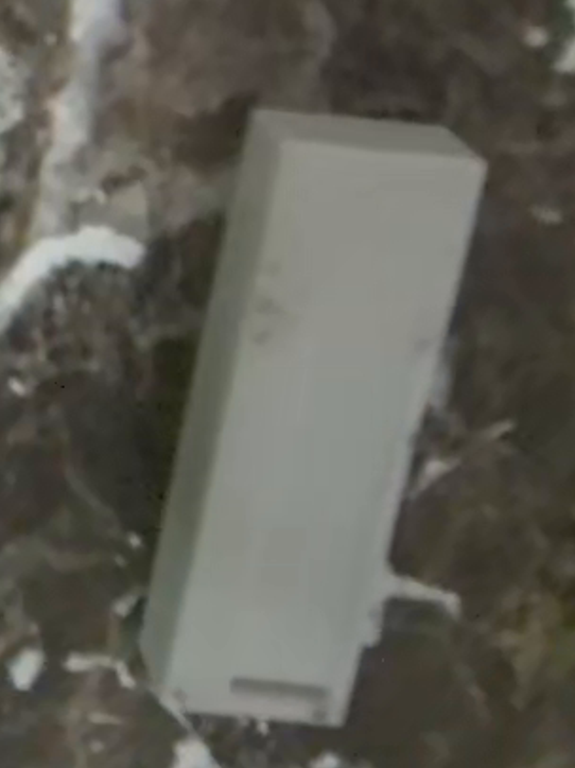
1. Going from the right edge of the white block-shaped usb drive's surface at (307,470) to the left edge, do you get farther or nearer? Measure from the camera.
Nearer
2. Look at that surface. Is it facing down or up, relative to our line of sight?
Down
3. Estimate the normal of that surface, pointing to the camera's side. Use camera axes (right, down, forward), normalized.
(0.34, 0.55, -0.76)
